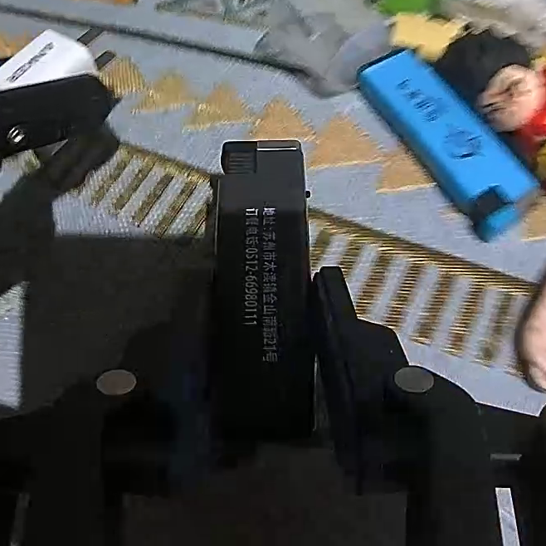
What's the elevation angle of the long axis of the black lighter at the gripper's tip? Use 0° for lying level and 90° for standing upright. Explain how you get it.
Ends: upper 261,139; lower 263,443
Axis, lower to upper (right, down, forward): x=-0.02, y=-0.91, z=0.41
Up: x=-0.14, y=-0.38, z=-0.92
Result: 2°
